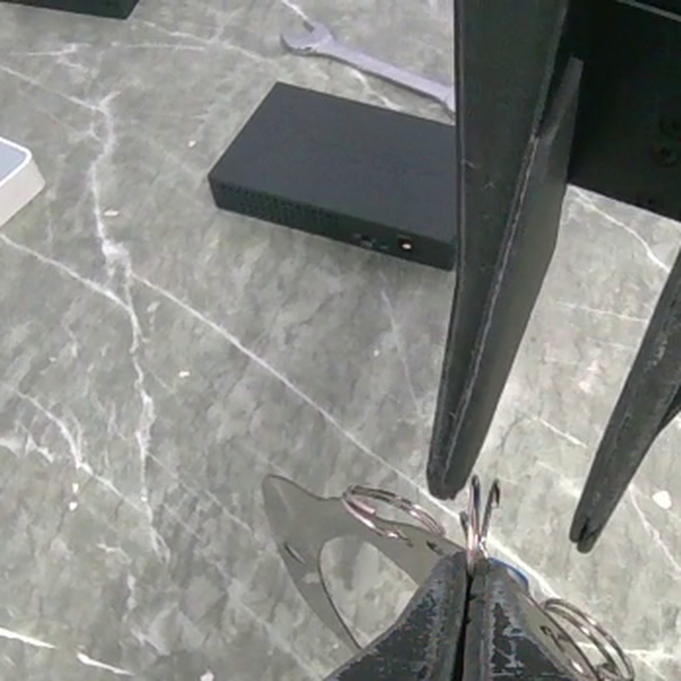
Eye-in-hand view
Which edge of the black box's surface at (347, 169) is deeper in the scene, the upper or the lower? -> the upper edge
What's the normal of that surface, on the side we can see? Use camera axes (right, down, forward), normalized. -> [-0.11, -0.61, -0.78]
